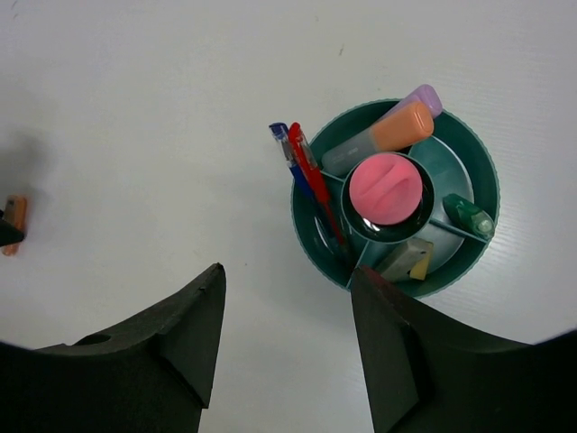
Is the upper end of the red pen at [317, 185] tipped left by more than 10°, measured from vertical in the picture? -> yes
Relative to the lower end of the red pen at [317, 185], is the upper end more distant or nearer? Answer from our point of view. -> nearer
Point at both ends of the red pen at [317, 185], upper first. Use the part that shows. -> [291, 124] and [343, 244]
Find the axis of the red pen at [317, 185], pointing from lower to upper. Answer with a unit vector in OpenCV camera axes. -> x=-0.39, y=-0.74, z=-0.56
